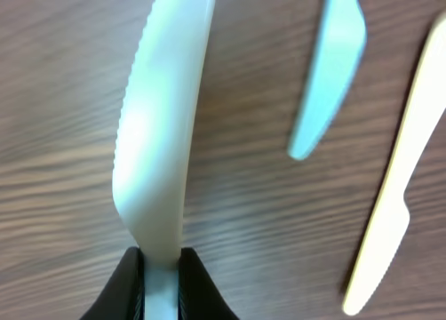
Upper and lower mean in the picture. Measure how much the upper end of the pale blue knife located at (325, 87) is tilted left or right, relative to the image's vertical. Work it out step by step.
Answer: Ends: upper (355, 0); lower (300, 160)
Result: Right by 19 degrees.
